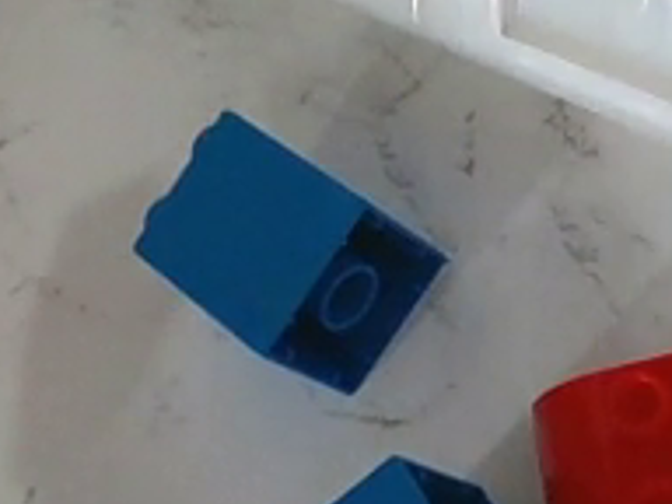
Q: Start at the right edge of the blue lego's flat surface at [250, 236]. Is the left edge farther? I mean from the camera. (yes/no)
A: yes
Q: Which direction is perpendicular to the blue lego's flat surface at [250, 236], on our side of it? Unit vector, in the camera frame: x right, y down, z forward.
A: x=-0.50, y=-0.30, z=-0.81
